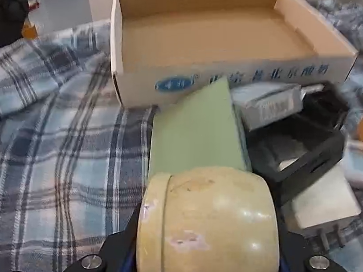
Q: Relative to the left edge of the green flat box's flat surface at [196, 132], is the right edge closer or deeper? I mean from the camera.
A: closer
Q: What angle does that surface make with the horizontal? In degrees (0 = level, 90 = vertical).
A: 34 deg
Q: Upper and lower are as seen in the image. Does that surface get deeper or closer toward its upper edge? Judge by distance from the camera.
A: deeper
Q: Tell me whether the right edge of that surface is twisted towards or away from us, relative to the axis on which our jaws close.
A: towards
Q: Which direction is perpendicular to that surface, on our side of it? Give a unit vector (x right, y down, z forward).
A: (-0.57, -0.61, -0.55)
